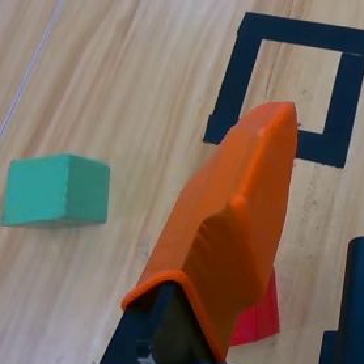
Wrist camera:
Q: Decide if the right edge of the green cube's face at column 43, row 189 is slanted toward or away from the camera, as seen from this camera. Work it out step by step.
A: Normal (right, down, forward): x=-0.46, y=-0.15, z=-0.88
Result: toward
